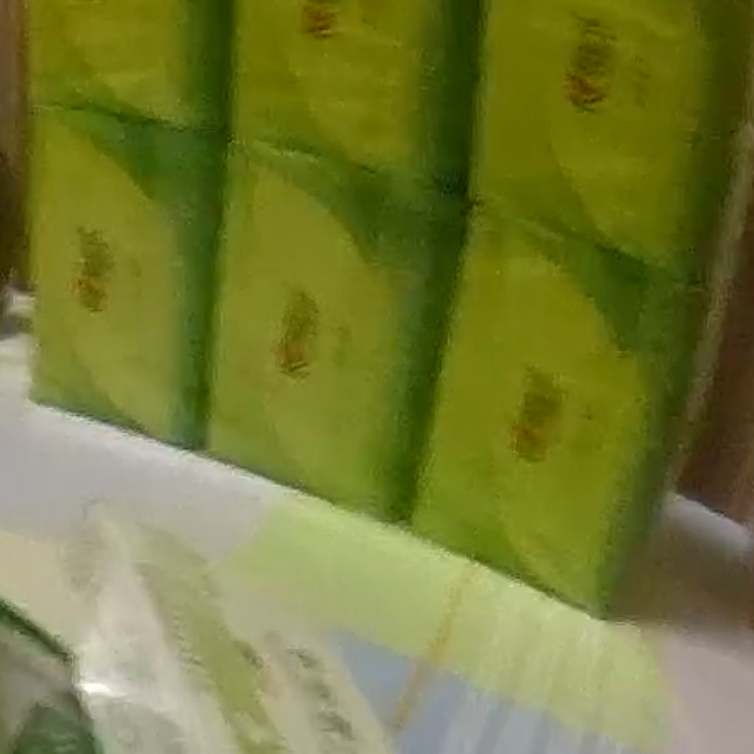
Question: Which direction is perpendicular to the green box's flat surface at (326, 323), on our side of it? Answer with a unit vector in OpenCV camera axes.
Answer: x=-0.30, y=0.20, z=-0.93

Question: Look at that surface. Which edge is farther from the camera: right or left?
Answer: left

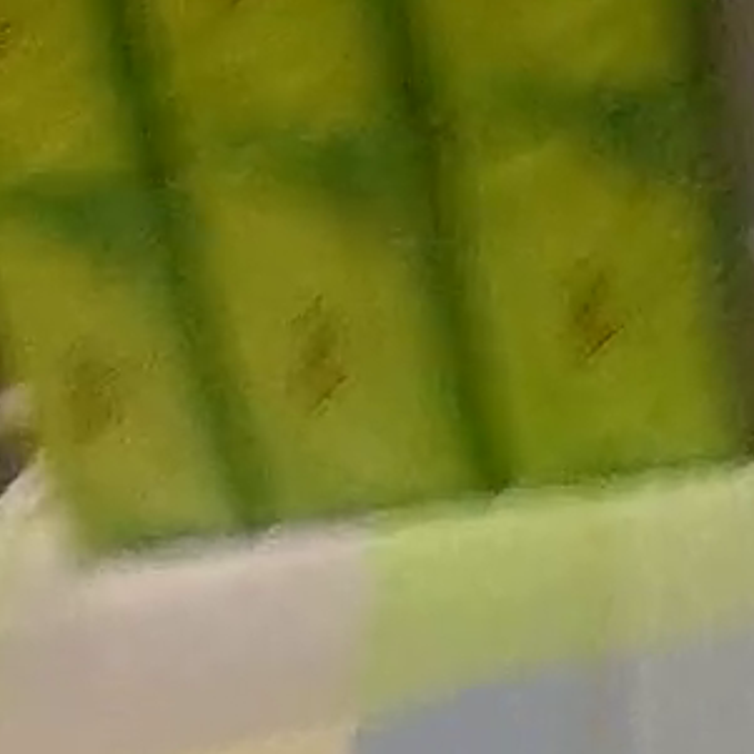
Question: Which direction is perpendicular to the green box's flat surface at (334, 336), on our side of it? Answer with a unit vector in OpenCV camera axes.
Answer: x=-0.20, y=0.47, z=-0.86

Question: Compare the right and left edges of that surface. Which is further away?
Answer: left

